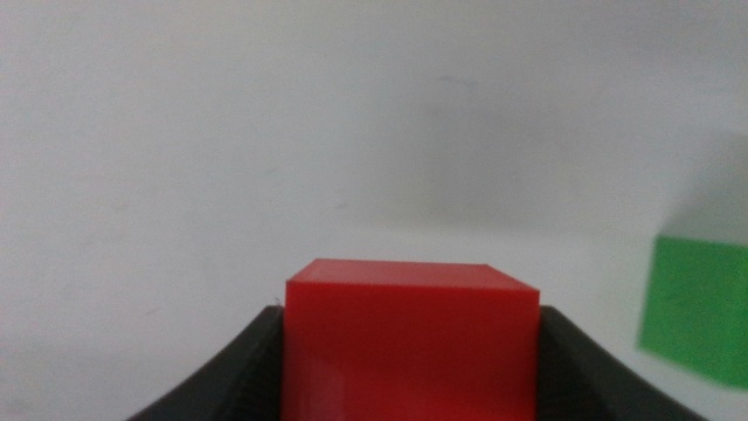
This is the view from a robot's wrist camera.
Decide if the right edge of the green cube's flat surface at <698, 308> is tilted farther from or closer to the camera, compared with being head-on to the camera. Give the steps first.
Normal (right, down, forward): (-0.97, -0.20, -0.09)
Result: Closer to the camera
